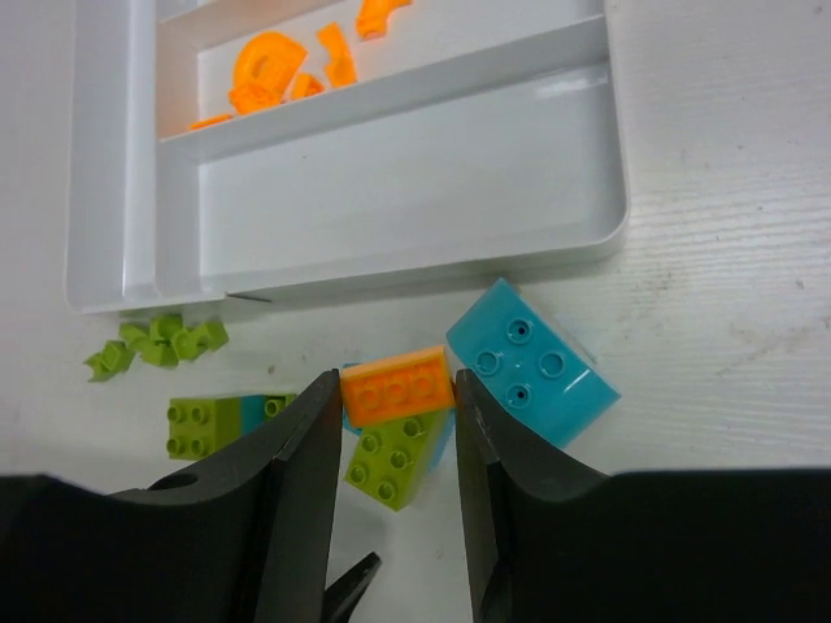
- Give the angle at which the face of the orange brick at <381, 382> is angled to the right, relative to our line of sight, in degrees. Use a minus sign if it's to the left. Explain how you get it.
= Normal (right, down, forward): (-0.02, -0.03, -1.00)
Result: -5
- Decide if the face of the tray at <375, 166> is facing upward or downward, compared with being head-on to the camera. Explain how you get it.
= Normal (right, down, forward): (-0.38, -0.07, -0.92)
Result: Up
